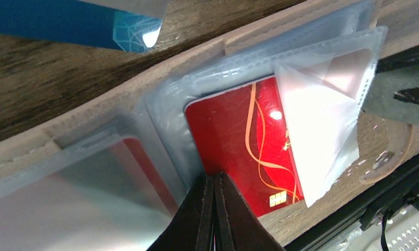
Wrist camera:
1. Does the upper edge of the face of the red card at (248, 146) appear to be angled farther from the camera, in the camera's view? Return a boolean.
false
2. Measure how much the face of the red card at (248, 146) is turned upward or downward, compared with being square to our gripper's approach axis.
13° down
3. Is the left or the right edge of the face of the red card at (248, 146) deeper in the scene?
right
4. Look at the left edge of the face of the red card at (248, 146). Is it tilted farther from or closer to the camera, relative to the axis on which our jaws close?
closer
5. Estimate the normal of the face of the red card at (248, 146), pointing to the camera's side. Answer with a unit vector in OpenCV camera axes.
(0.35, 0.66, -0.67)
